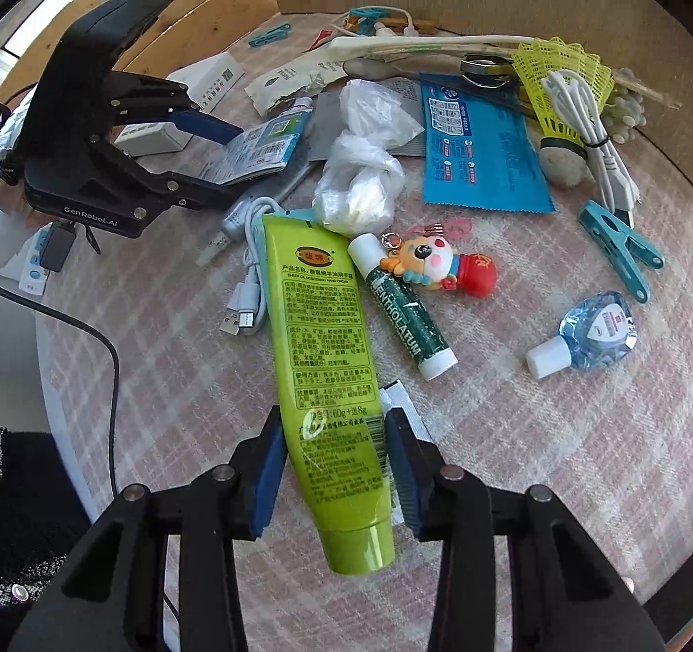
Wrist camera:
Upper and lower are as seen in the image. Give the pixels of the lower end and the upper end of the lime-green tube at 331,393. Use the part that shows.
363,573 and 302,209

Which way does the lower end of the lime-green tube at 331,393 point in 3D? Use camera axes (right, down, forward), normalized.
[0.18, 0.92, -0.34]

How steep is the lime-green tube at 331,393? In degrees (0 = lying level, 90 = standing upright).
5 deg

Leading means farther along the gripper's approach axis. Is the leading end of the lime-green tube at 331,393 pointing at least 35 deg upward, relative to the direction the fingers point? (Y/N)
Y

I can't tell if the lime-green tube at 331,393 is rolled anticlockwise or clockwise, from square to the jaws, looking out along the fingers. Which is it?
anticlockwise

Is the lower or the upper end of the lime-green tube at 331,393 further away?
upper

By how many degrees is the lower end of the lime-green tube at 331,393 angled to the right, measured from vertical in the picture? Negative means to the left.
10

